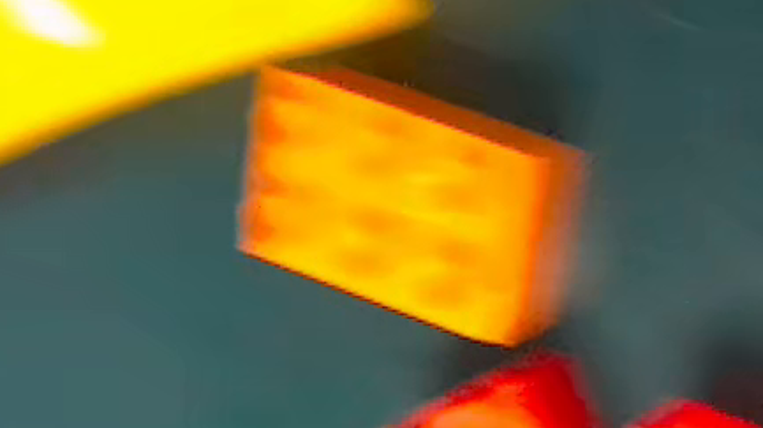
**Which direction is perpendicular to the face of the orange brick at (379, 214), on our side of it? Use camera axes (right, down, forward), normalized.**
(-0.54, 0.09, -0.83)

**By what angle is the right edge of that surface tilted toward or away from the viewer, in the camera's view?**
toward by 33 degrees

